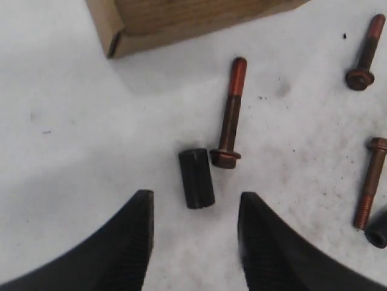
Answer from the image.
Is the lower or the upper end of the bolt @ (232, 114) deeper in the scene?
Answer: the upper end
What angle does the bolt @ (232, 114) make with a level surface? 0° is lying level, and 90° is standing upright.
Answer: 4 degrees
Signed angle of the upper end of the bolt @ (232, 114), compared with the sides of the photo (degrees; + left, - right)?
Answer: -9
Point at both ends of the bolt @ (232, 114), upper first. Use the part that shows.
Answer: (240, 57) and (223, 168)
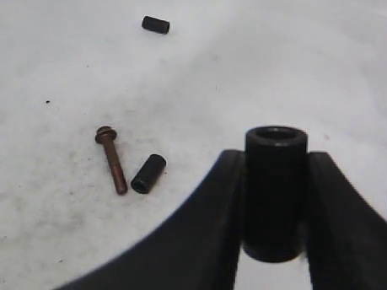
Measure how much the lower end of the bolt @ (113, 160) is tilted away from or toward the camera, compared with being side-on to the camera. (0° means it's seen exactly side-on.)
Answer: toward the camera by 37 degrees
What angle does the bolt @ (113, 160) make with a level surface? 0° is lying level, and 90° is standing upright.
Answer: 3 degrees
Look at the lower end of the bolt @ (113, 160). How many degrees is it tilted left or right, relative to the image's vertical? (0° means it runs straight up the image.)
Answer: right by 17 degrees
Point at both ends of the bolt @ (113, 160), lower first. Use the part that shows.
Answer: (123, 194) and (102, 126)
